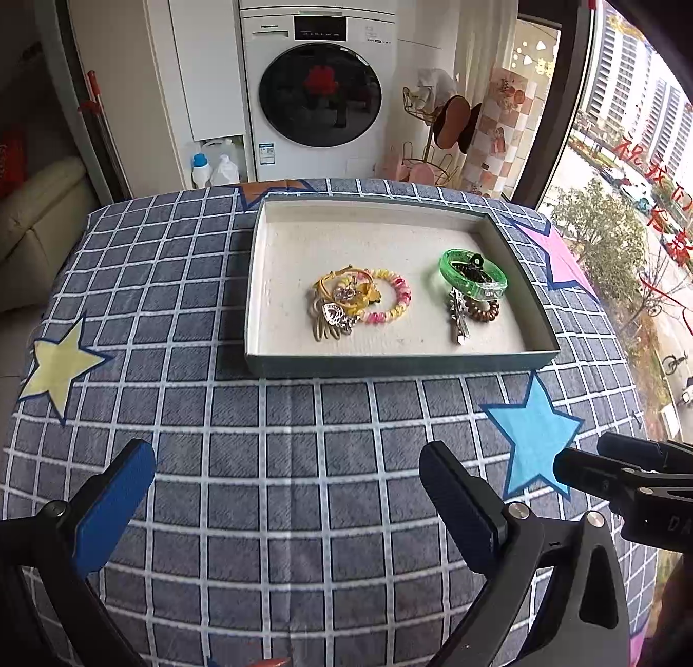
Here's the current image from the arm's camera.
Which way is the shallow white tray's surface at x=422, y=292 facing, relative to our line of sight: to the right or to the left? right
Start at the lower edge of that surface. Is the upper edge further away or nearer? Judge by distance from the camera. further away
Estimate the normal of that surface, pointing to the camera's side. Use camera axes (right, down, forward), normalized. [0.12, -0.56, -0.82]
